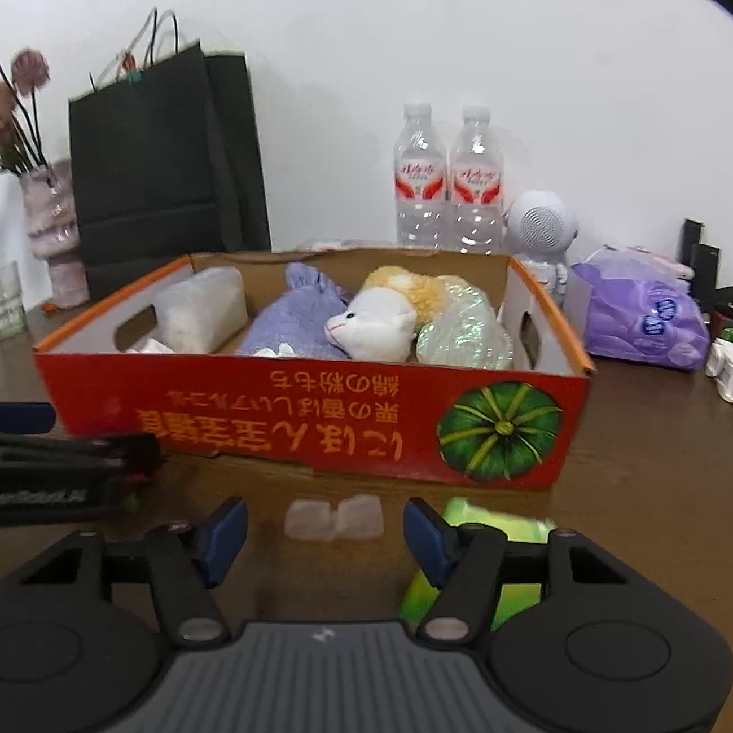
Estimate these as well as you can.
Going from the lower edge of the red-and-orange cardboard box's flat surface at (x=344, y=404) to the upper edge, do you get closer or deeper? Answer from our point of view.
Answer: closer
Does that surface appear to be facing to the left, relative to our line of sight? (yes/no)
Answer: yes
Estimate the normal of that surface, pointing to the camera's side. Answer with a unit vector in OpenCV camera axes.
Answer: [-0.15, 0.51, -0.85]
